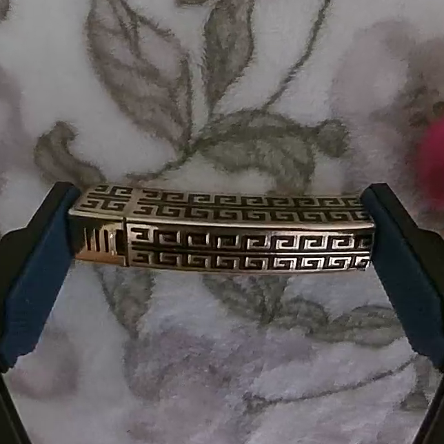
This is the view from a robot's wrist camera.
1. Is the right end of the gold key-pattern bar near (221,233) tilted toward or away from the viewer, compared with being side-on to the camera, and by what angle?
away from the viewer by 1 degree
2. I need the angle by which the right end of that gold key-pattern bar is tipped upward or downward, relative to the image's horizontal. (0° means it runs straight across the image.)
downward by 3 degrees
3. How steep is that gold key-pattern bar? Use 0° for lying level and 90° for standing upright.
1 degree
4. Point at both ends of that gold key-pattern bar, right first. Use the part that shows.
(374,234) and (68,219)
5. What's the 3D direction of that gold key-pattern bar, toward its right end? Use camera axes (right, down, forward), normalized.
x=1.00, y=0.05, z=0.02
